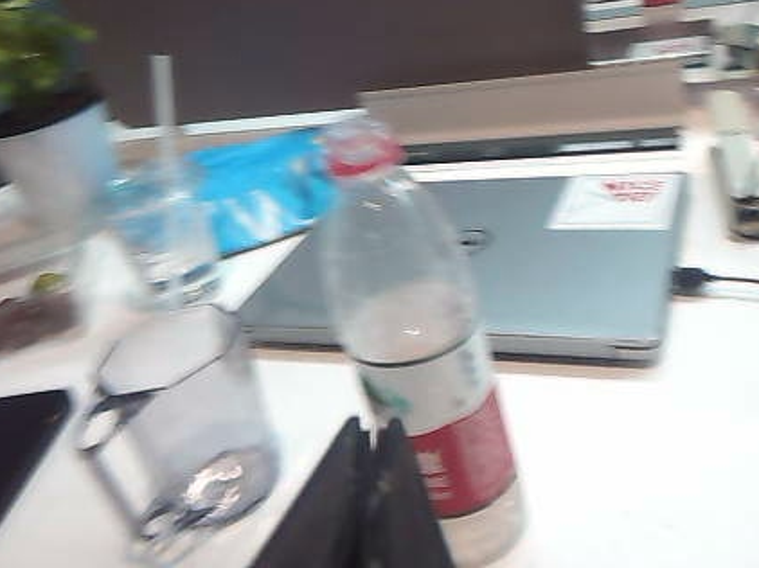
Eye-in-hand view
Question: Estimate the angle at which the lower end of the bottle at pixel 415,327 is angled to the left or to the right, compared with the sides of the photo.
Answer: right by 20 degrees

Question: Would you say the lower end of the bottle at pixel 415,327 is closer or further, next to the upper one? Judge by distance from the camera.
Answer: further

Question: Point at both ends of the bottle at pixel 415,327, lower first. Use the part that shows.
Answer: 498,557 and 341,123

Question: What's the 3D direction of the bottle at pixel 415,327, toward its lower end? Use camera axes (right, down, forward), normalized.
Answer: (0.34, 0.90, 0.27)

